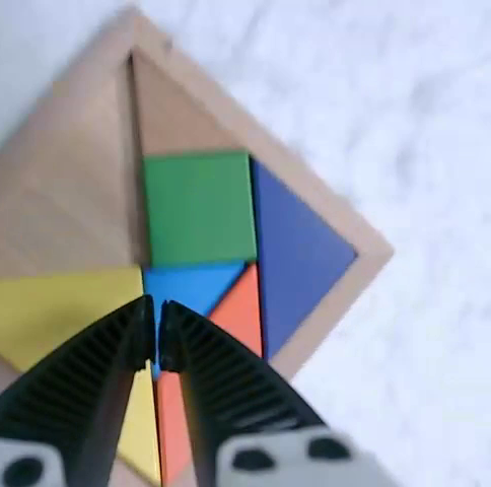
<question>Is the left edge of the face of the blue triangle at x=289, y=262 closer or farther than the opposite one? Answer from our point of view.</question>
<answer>closer</answer>
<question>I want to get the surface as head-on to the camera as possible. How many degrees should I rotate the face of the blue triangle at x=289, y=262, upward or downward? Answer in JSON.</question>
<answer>{"turn": "up", "degrees": 2}</answer>
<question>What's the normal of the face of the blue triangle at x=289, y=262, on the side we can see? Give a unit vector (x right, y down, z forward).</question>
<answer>(0.26, 0.00, -0.96)</answer>
